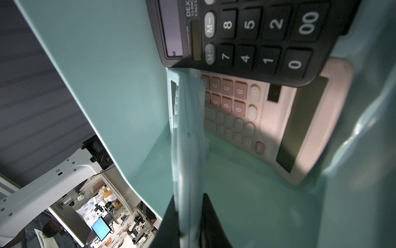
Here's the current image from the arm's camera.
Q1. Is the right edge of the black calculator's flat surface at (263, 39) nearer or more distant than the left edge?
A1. nearer

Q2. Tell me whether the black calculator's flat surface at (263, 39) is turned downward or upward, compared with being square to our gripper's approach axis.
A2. downward

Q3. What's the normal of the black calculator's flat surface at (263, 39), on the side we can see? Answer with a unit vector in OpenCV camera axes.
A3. x=-0.52, y=0.54, z=-0.66

